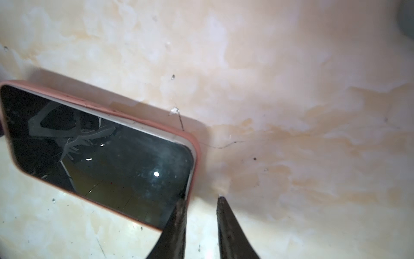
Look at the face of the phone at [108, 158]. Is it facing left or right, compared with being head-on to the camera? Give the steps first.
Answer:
Normal (right, down, forward): (-0.13, 0.22, -0.97)
Result: left
